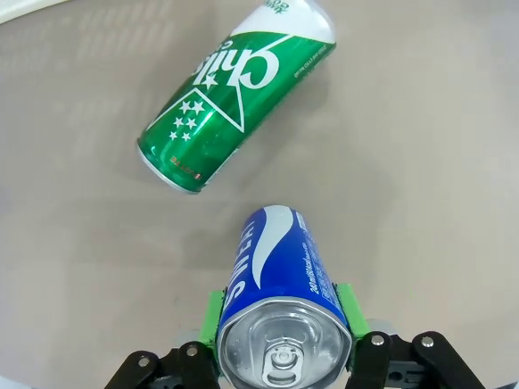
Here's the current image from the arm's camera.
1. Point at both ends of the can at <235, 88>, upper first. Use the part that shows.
<317, 5> and <161, 178>
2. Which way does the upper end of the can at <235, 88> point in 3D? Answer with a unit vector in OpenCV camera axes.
[0.66, -0.73, -0.16]
